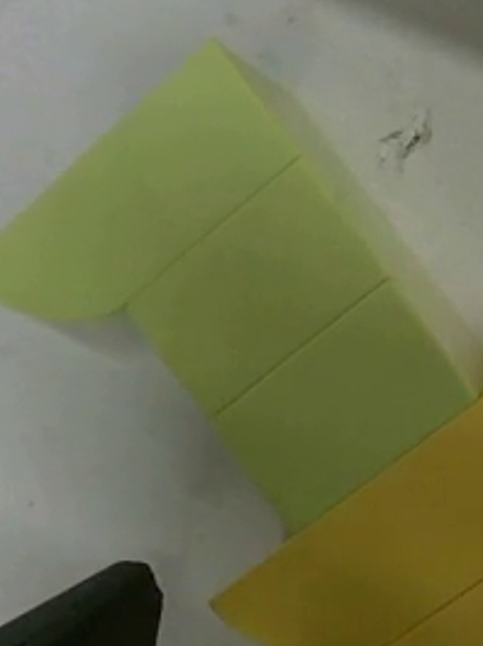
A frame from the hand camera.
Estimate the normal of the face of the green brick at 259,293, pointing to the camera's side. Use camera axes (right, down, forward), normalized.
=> x=-0.36, y=0.04, z=-0.93
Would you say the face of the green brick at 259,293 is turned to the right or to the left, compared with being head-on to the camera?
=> to the left
